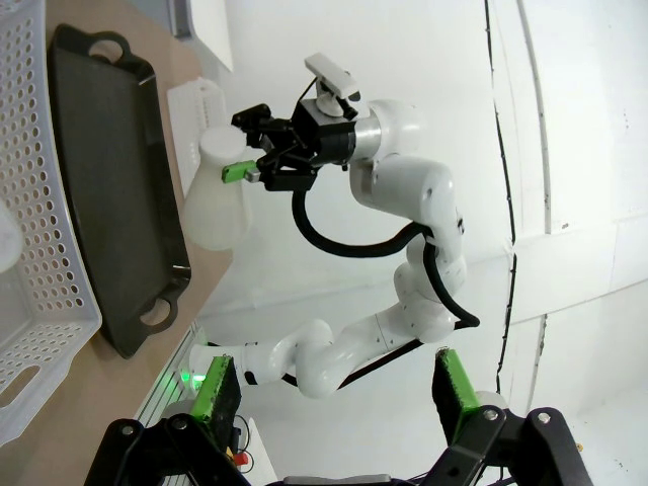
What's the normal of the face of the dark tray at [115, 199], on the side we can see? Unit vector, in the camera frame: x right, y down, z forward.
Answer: [0.99, -0.16, 0.00]
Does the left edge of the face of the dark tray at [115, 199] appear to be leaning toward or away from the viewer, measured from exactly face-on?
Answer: toward
